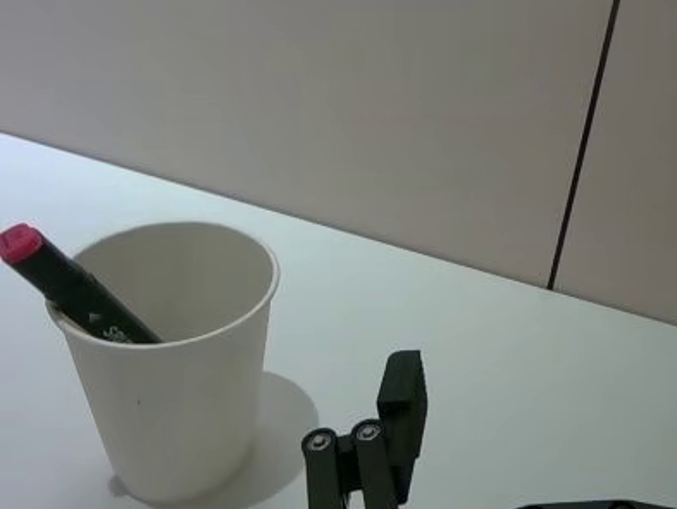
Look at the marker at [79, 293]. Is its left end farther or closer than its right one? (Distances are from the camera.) Closer
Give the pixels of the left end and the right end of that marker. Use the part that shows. [6, 229] and [147, 353]
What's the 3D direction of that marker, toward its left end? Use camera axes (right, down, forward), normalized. (-0.39, -0.62, -0.68)
